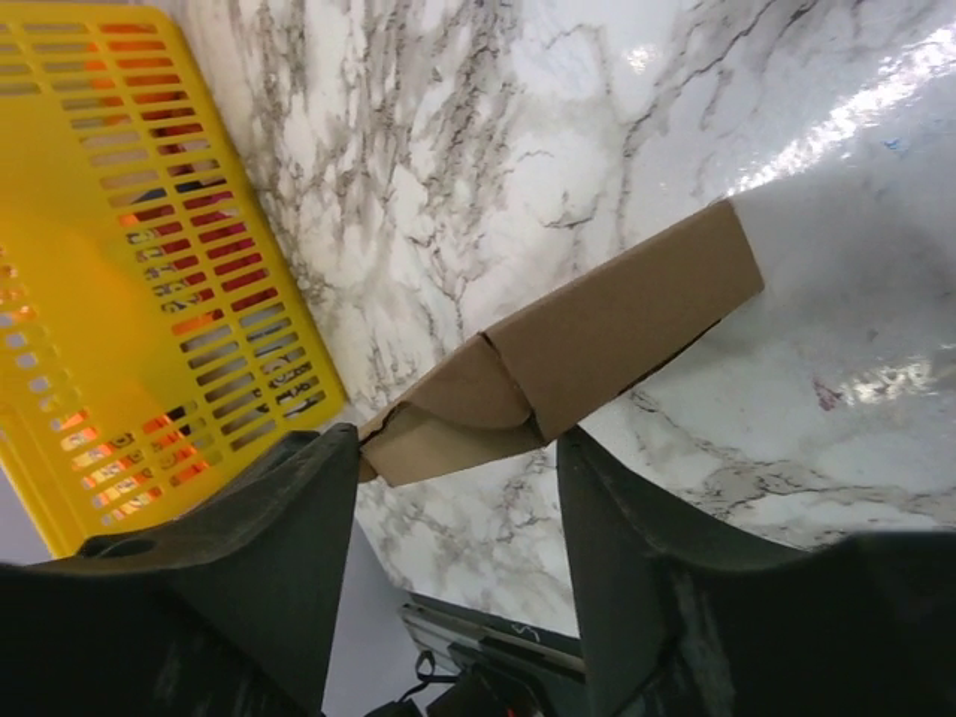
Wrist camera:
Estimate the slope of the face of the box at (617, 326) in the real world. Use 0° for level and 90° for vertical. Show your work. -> Normal (right, down, forward): [0.44, -0.12, -0.89]
Up: [-0.79, 0.40, -0.46]
Result: 89°
